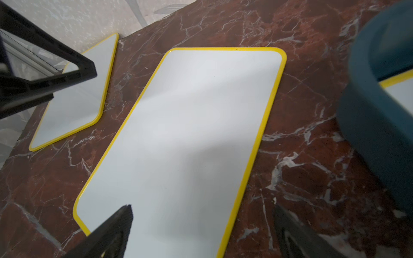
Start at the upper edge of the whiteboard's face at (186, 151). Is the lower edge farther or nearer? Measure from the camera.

nearer

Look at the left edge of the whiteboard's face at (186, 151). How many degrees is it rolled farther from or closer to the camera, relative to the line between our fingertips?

farther from the camera by 20 deg

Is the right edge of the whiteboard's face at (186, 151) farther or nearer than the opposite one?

nearer

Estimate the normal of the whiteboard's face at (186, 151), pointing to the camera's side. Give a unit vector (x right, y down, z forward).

[-0.32, -0.43, -0.85]

